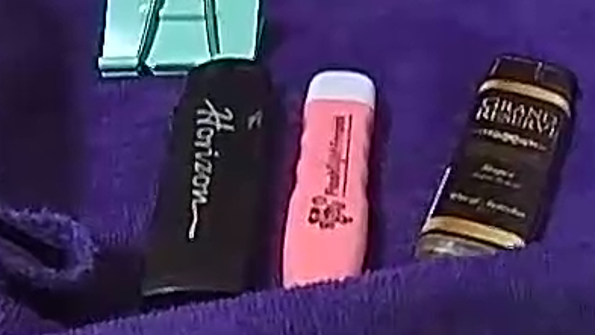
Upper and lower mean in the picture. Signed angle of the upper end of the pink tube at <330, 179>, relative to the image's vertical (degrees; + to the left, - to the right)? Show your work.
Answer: Ends: upper <344, 69>; lower <318, 289>
Result: -7
